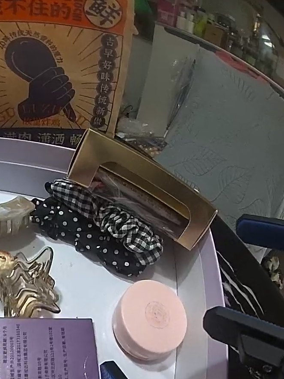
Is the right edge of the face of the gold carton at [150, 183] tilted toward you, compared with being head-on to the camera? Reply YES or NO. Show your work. Normal (right, down, forward): [0.12, 0.33, -0.94]
Result: NO
